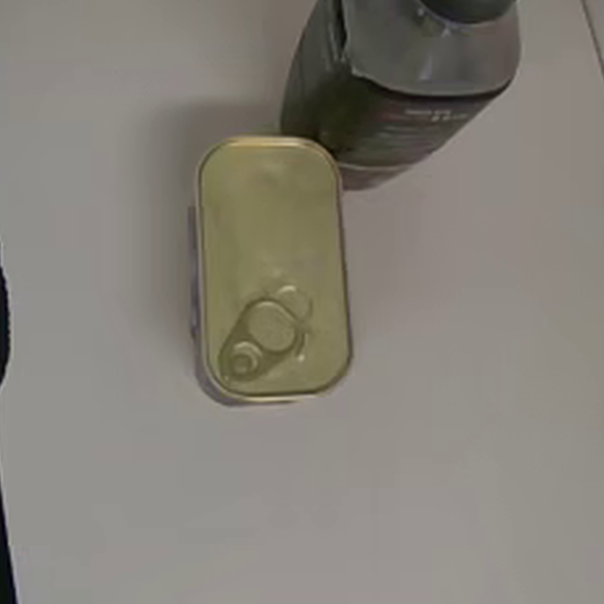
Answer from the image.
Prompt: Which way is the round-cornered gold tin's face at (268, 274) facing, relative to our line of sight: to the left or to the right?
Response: right

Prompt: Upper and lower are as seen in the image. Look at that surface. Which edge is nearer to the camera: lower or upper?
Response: lower

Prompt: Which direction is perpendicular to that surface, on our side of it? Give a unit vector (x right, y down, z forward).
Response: x=0.20, y=-0.17, z=-0.97

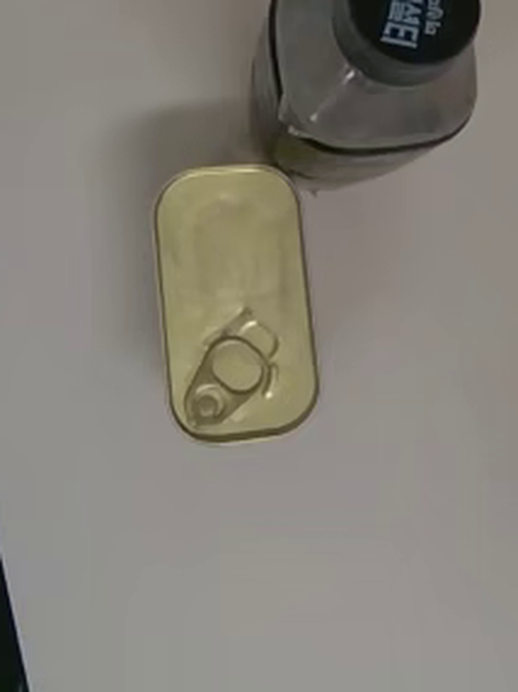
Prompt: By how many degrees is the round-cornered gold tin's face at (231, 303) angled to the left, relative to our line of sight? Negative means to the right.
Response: -3

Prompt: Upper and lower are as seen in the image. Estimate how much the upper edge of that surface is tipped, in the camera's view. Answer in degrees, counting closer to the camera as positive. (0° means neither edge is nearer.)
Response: 1

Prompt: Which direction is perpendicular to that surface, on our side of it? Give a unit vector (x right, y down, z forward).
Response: x=0.08, y=0.05, z=-1.00

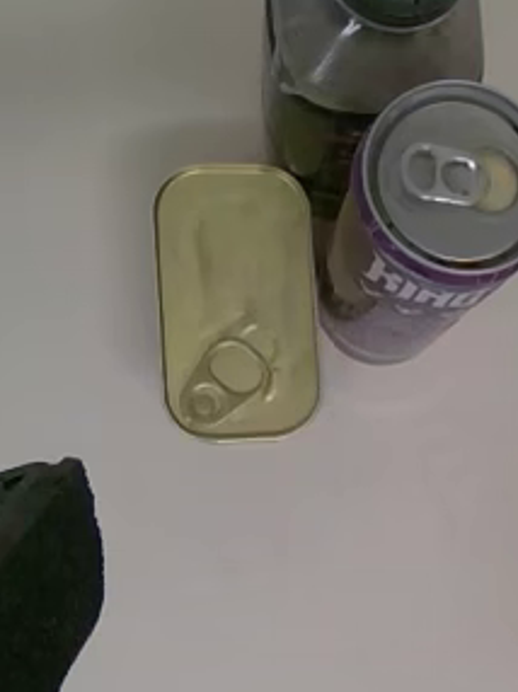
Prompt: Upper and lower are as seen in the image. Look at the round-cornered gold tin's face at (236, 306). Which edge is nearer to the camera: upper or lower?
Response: lower

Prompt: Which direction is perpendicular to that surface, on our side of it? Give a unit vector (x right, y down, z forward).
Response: x=0.00, y=-0.14, z=-0.99

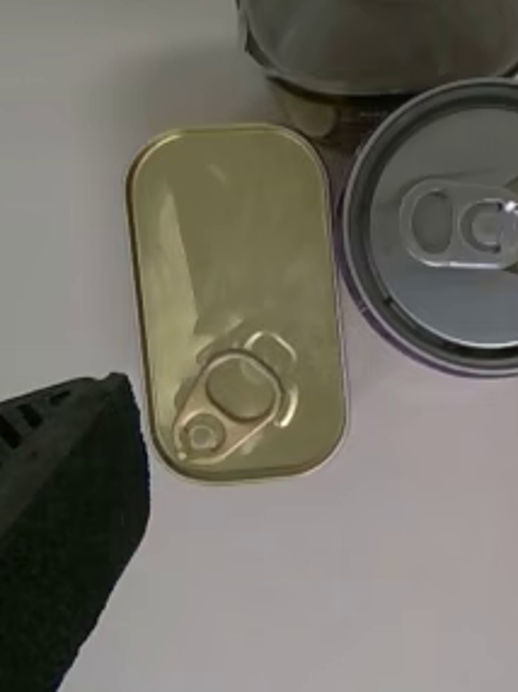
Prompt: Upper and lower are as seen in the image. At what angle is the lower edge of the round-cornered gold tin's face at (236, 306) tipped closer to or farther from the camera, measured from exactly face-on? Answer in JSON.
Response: {"direction": "farther", "degrees": 2}

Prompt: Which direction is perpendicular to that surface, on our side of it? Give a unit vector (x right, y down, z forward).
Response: x=-0.13, y=0.07, z=-0.99

